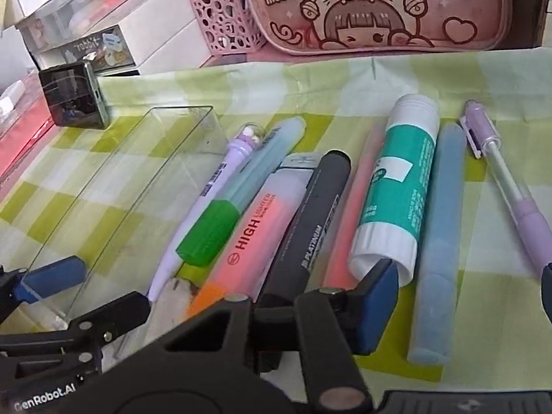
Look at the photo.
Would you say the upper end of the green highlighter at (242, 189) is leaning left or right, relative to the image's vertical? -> right
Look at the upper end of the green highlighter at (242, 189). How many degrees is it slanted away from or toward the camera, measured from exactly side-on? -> away by 22°
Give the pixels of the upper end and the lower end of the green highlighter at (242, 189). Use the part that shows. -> (299, 116) and (189, 266)
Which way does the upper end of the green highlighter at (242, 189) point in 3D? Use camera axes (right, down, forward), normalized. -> [0.54, -0.75, 0.37]
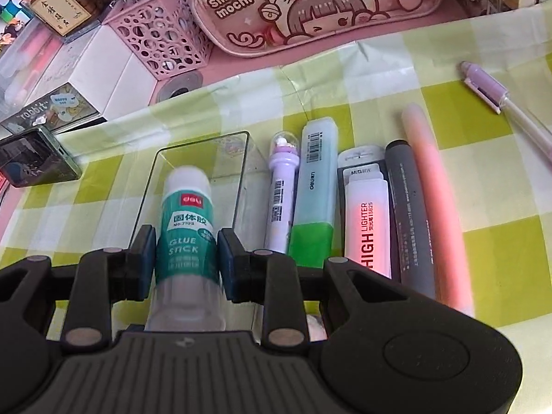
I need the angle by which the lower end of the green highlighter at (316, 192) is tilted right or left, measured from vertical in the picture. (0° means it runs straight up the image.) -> left by 5°
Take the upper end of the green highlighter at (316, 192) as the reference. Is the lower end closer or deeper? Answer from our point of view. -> closer
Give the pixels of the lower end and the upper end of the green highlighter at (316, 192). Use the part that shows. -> (307, 267) and (321, 116)
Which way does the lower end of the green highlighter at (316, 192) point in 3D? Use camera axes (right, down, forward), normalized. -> [-0.14, 0.90, -0.42]
